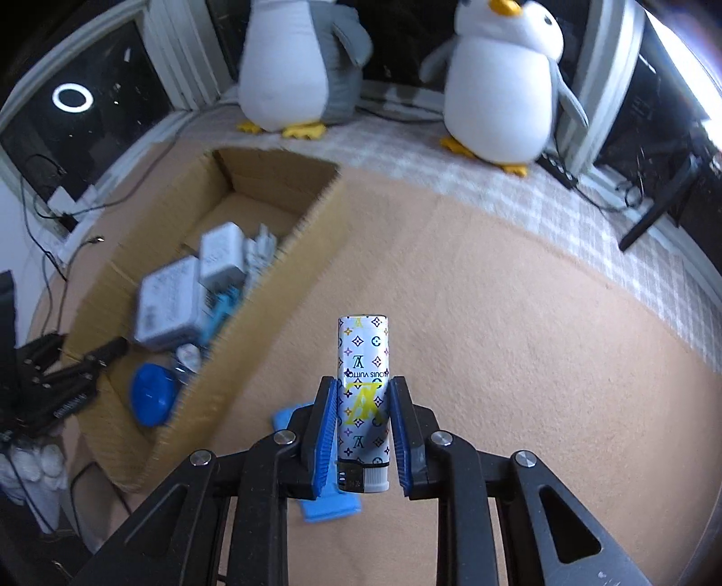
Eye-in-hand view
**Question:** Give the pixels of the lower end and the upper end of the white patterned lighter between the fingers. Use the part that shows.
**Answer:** column 360, row 493 and column 364, row 314

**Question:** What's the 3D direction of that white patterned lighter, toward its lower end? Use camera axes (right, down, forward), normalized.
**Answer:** x=-0.02, y=0.94, z=-0.34

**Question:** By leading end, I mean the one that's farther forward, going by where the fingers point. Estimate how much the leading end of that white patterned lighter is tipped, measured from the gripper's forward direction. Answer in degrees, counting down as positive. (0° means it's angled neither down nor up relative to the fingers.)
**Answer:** -60

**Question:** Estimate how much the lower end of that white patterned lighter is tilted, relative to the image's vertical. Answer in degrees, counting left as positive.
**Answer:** 1

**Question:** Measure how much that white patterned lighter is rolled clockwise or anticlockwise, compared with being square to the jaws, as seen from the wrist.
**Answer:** clockwise by 1 degree

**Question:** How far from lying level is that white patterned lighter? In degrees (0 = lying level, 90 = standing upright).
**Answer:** 8 degrees

